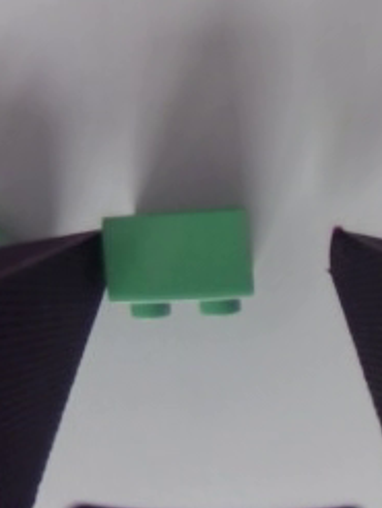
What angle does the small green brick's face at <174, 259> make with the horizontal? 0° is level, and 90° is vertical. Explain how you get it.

Normal (right, down, forward): (-0.11, 0.10, -0.99)
Up: (-0.10, 0.11, -0.99)
Result: 1 degree

